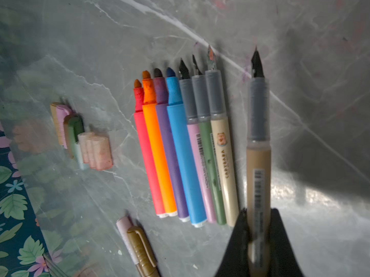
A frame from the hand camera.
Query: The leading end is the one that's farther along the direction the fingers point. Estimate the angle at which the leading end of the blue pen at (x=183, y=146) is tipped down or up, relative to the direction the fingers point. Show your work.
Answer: Ends: upper (x=167, y=68); lower (x=199, y=227)
Axis, lower to upper (right, down, forward): x=-0.21, y=-0.97, z=-0.16
Fingers: x=0.33, y=-0.53, z=0.78
Result: 71° up
